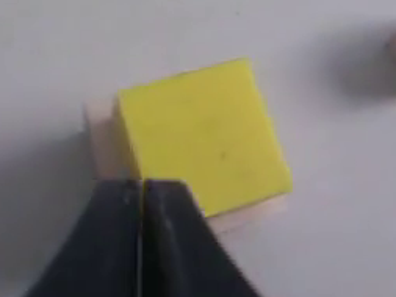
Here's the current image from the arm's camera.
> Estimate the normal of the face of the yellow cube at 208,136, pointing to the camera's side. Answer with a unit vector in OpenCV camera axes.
[0.15, -0.16, -0.98]
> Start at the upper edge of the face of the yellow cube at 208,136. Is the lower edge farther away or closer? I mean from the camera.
Closer.
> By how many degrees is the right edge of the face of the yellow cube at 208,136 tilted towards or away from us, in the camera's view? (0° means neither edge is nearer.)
Away from us by 10 degrees.
